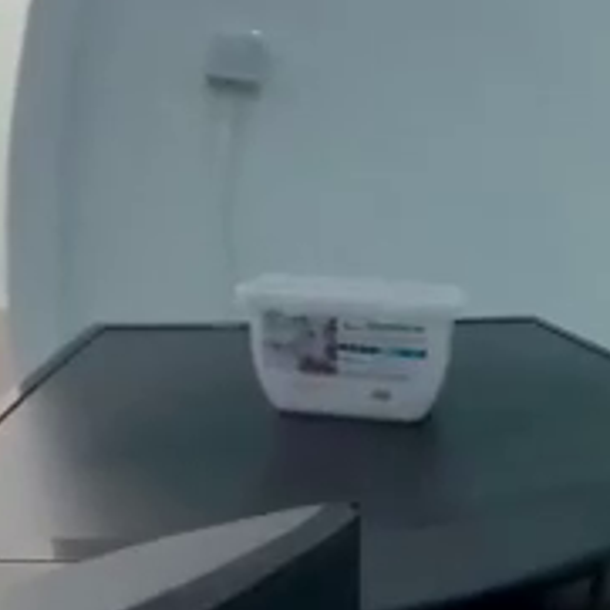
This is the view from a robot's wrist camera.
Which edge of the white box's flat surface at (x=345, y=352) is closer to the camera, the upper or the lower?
the upper edge
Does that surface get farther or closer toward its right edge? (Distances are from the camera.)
closer
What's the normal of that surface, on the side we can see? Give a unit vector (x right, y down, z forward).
(-0.33, 0.24, -0.91)
